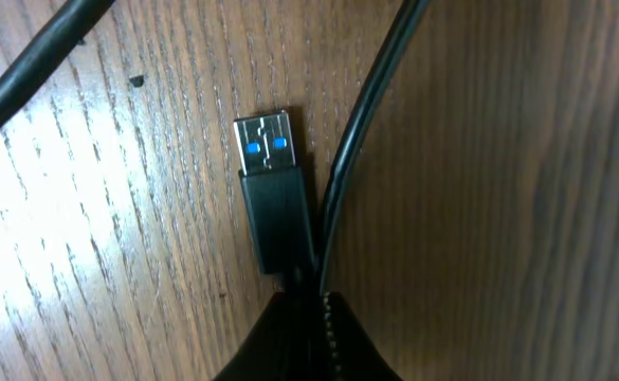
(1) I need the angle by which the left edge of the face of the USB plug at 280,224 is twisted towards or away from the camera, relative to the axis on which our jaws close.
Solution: 7 degrees towards.
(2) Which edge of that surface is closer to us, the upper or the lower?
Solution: Upper.
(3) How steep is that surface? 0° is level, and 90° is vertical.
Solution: 4 degrees.
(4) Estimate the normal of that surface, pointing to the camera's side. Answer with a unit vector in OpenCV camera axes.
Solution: [0.12, 0.28, -0.95]
